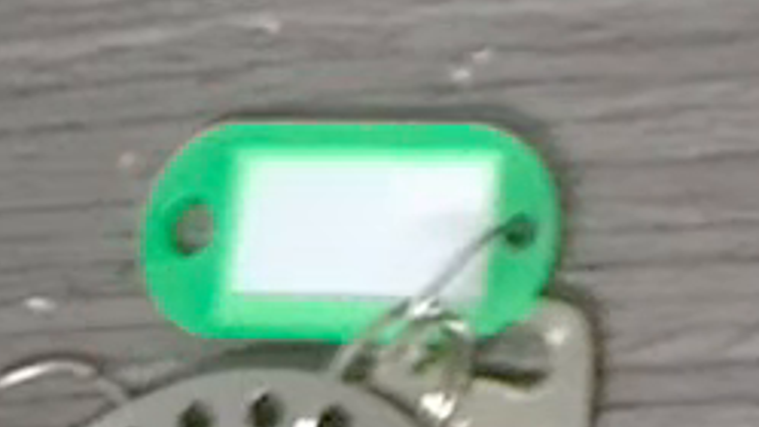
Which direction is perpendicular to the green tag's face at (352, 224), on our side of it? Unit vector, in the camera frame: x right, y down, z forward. (-0.45, -0.14, -0.88)
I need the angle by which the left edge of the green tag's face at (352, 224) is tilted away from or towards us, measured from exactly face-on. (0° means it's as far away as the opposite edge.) away by 28 degrees
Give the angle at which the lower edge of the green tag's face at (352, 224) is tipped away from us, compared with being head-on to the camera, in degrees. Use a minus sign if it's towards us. -9
